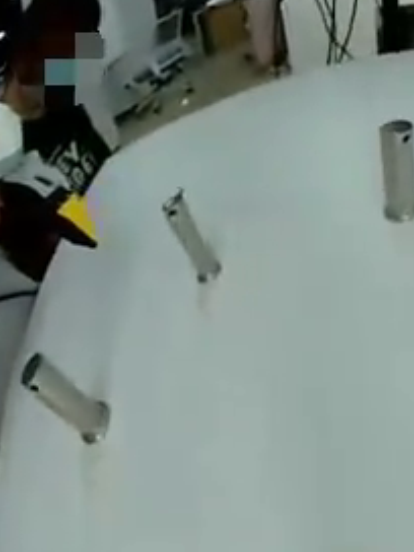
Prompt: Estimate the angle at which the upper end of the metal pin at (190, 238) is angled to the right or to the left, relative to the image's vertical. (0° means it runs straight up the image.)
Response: 30° left

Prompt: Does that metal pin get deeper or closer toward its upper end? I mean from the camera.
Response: closer

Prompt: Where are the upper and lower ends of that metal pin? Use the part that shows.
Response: (168, 198) and (214, 278)

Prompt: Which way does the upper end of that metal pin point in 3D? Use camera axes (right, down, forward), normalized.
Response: [-0.46, -0.65, -0.61]

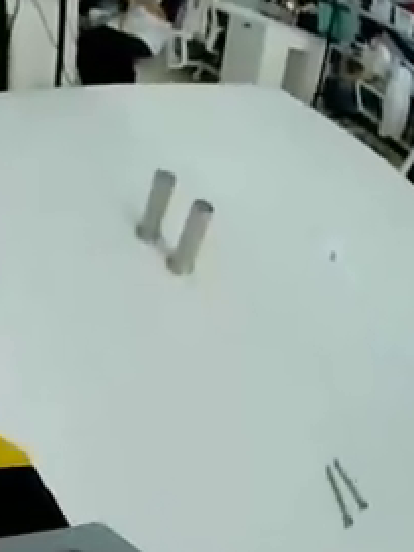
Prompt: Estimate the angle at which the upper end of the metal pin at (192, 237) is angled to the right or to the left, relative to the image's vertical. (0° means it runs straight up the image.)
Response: 21° right

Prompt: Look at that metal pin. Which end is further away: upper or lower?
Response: lower

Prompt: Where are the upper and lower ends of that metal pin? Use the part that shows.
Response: (205, 200) and (177, 273)

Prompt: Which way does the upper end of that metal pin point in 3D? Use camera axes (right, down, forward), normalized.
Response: [0.38, -0.73, -0.58]

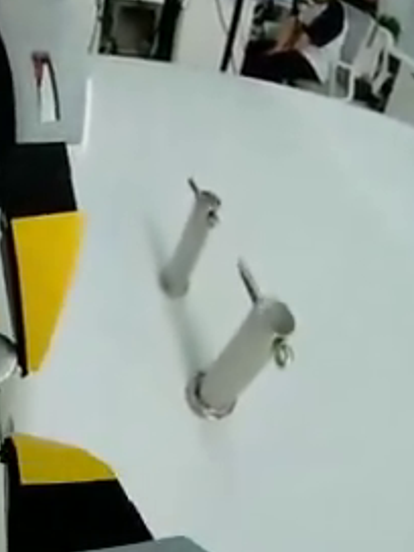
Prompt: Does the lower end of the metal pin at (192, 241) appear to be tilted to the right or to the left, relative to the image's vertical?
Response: left

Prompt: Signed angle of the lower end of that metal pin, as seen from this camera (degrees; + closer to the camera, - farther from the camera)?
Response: -37

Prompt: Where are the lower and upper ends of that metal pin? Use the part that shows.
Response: (168, 293) and (213, 189)

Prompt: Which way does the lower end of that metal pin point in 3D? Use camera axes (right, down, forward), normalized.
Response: [-0.37, 0.68, 0.64]

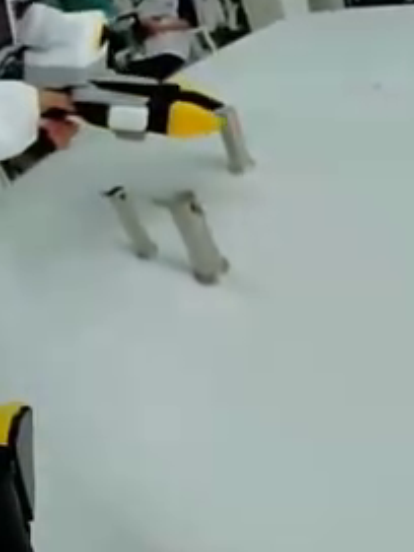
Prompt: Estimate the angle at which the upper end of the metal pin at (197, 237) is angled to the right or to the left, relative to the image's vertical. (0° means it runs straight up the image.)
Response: 23° left

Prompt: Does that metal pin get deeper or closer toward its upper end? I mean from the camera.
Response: closer

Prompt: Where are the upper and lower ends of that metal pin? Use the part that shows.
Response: (178, 191) and (216, 282)

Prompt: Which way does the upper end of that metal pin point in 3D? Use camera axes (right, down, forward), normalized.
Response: [-0.32, -0.73, -0.60]

